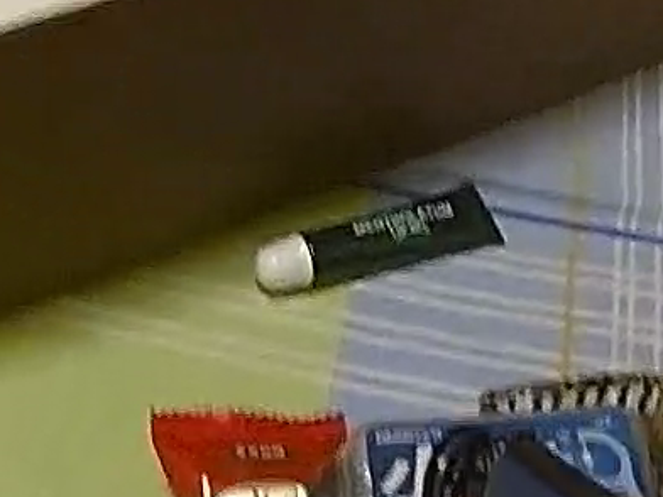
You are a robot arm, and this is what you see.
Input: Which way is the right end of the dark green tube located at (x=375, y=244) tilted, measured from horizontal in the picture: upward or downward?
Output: Upward.
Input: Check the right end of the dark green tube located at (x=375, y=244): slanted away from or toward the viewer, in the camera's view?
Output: Away from the viewer.
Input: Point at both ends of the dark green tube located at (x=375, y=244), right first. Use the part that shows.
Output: (x=495, y=209) and (x=254, y=278)
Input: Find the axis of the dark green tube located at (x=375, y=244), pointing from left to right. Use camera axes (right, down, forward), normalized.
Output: [0.87, -0.24, 0.43]
